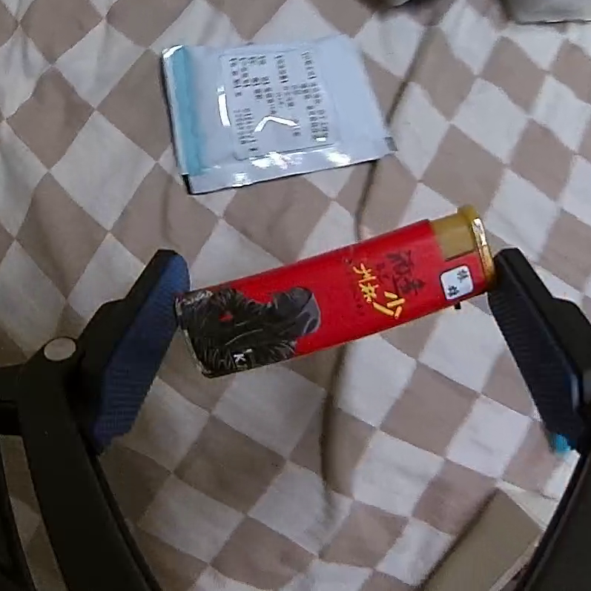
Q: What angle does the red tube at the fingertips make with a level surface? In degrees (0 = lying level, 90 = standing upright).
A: 18 deg
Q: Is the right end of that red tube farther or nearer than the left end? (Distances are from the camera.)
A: Nearer
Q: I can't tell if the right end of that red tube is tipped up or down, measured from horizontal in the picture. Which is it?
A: Up
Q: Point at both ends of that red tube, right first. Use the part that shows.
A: (x=490, y=244) and (x=184, y=341)
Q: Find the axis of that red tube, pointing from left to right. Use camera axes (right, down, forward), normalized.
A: (0.93, -0.29, -0.22)
